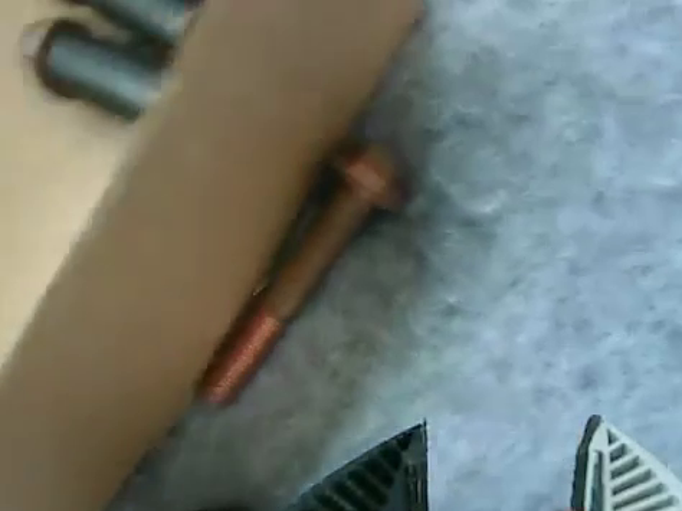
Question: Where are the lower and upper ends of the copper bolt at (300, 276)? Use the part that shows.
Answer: (208, 400) and (389, 155)

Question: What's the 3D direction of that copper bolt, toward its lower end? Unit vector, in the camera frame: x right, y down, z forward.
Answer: [-0.58, 0.78, 0.24]

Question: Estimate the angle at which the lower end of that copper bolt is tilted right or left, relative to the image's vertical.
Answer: 37 deg left

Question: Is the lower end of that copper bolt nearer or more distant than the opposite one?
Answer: more distant

